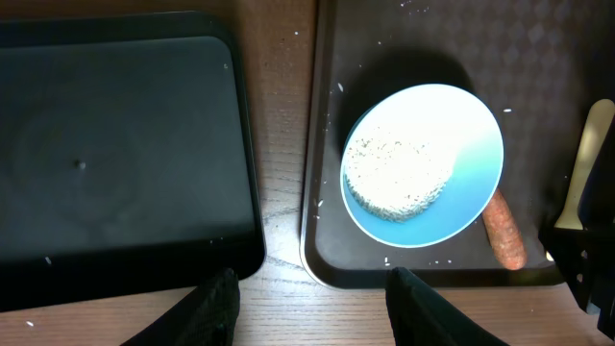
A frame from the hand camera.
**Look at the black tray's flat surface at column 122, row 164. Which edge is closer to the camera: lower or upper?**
upper

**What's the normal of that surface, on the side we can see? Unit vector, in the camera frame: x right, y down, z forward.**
(0.12, 0.31, -0.94)

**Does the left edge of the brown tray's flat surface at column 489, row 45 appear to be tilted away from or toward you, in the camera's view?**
toward

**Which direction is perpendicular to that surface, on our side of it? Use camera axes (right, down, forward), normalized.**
(0.12, 0.32, -0.94)

